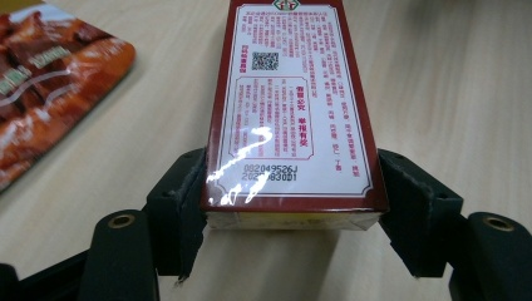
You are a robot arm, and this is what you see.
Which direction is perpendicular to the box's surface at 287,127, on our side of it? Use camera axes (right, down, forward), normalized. (0.01, -0.51, -0.86)
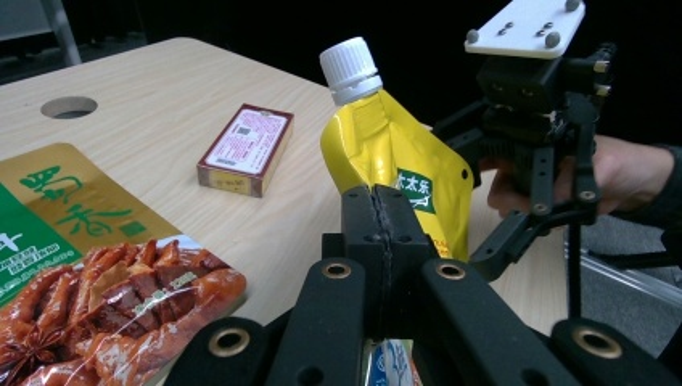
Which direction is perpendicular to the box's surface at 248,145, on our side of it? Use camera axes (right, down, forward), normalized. (0.18, -0.74, -0.65)
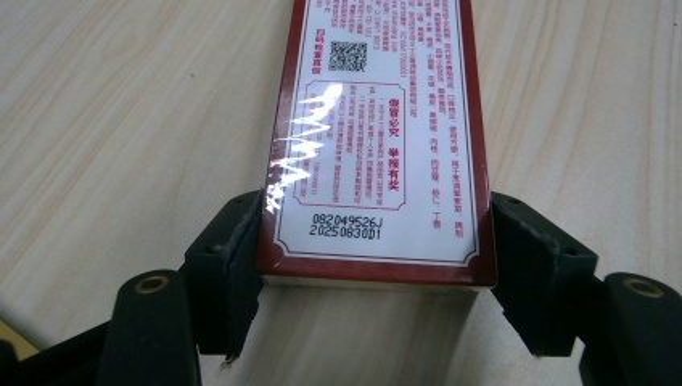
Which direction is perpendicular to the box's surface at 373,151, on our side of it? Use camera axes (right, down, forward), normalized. (0.00, -0.35, -0.94)
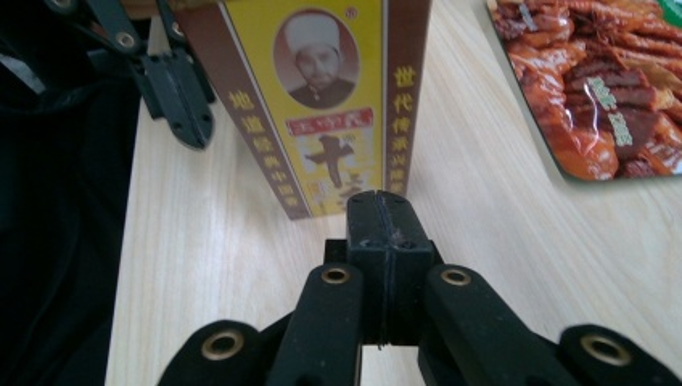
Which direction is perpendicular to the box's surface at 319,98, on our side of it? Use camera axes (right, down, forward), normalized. (0.13, 0.85, -0.52)
